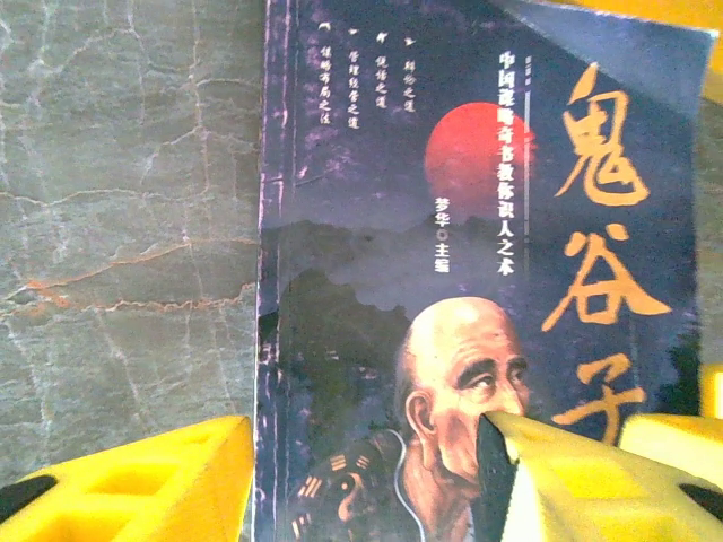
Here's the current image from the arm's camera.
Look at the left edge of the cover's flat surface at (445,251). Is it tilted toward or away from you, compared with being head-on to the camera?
toward
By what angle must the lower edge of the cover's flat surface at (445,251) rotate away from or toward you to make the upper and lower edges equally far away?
turn it 5° away from me
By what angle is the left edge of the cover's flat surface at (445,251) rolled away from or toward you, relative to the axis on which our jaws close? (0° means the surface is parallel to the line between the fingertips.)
18° toward
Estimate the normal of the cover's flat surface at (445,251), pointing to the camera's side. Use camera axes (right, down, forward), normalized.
(0.30, -0.03, -0.95)
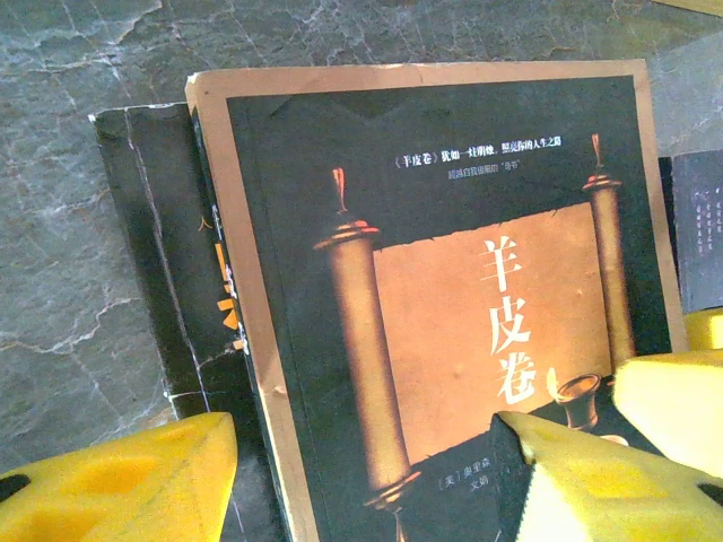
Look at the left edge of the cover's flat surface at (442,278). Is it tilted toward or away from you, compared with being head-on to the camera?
toward
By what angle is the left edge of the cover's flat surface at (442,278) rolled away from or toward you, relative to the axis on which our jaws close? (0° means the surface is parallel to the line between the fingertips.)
27° toward
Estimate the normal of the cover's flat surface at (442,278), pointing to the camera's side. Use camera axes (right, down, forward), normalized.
(0.44, 0.04, -0.90)
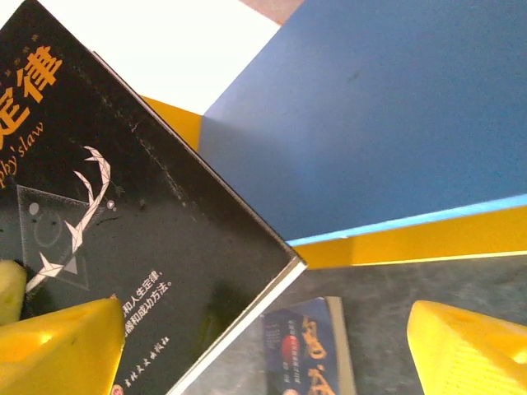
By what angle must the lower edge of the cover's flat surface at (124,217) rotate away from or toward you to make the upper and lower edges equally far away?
turn it 5° away from me
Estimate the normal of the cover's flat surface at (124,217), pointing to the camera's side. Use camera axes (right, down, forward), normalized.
(-0.34, -0.12, -0.93)
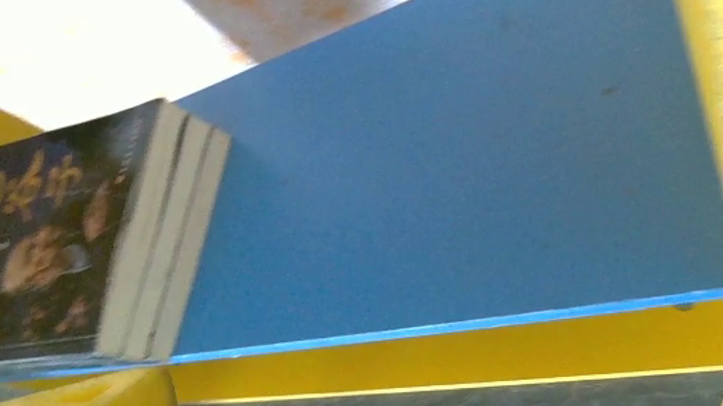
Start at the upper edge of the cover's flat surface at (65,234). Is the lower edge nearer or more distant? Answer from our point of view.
nearer
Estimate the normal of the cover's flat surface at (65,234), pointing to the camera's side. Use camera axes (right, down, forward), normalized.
(-0.59, -0.33, -0.74)
